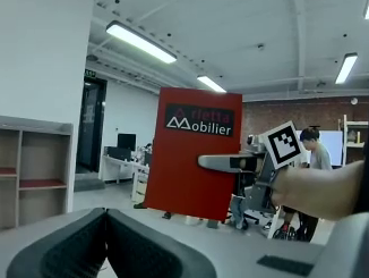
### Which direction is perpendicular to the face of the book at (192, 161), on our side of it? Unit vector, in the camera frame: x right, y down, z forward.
x=0.09, y=-0.01, z=-1.00

